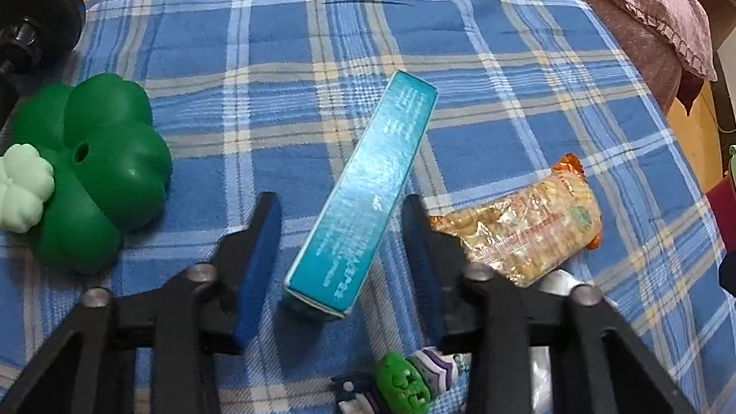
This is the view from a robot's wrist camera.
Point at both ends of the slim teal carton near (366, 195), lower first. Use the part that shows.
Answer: (309, 310) and (418, 78)
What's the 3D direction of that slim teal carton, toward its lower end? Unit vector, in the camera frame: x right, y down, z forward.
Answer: x=-0.38, y=0.83, z=-0.41
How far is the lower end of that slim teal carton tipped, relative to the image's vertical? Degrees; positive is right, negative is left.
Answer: -25
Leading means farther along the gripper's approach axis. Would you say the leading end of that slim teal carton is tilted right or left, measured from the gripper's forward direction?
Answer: Right.
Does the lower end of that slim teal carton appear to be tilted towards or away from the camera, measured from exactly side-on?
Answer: Towards the camera.
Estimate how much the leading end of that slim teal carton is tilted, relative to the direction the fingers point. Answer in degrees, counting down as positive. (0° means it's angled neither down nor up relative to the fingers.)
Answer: -35
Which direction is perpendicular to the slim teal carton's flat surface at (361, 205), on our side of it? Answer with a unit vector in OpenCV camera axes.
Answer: x=0.21, y=-0.35, z=-0.91
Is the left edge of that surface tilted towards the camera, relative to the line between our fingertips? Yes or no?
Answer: Yes.
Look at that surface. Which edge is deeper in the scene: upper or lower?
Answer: The upper edge.
